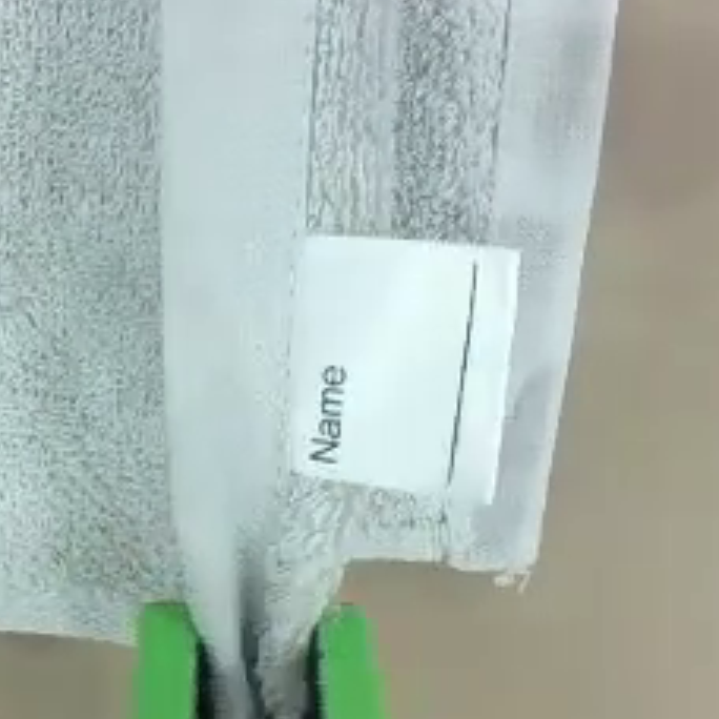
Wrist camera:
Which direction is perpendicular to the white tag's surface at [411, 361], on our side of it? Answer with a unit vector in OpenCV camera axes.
x=0.32, y=0.26, z=-0.91
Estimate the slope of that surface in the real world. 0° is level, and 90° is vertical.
8 degrees.
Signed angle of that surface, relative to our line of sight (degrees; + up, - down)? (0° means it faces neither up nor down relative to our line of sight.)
-16
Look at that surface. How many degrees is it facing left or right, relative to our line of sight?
Right by 22 degrees.
